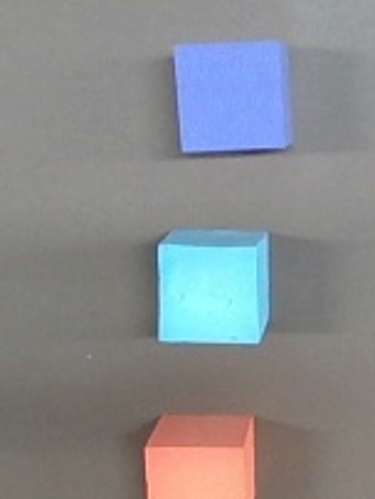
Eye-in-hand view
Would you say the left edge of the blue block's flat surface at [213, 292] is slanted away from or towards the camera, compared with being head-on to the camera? Away.
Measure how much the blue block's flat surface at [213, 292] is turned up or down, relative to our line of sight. Down by 14°.
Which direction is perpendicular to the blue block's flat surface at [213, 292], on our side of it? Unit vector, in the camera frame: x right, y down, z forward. x=-0.21, y=0.19, z=-0.96
